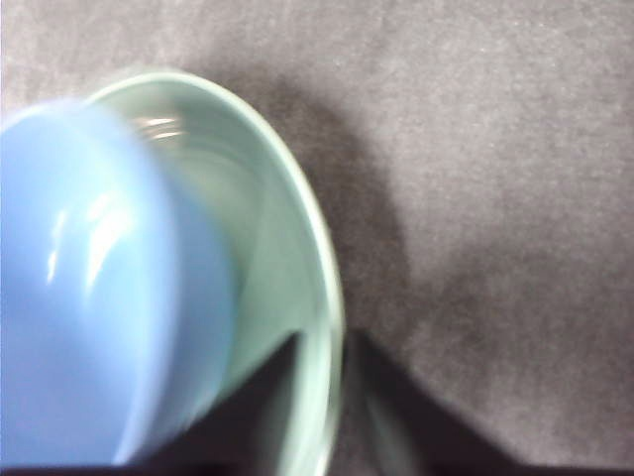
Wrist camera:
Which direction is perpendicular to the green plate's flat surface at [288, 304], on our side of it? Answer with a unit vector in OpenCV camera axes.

(-0.57, -0.07, -0.82)

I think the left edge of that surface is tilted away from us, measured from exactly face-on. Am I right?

yep

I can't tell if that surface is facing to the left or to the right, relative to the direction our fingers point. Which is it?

left

